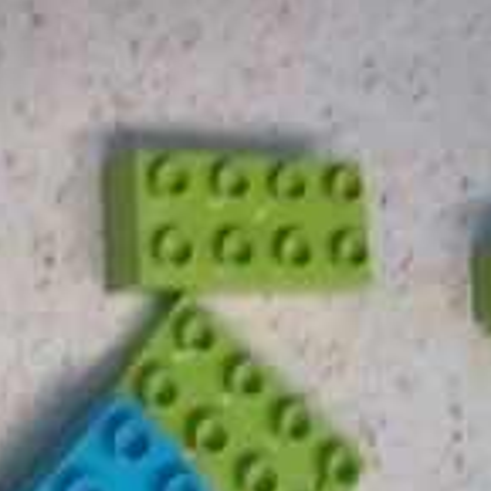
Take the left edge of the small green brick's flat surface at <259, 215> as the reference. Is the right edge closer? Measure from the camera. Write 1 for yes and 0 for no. 0
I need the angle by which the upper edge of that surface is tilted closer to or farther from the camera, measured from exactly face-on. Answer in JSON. {"direction": "farther", "degrees": 12}
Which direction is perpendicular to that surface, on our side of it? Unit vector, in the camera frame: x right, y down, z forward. (0.48, -0.17, -0.86)
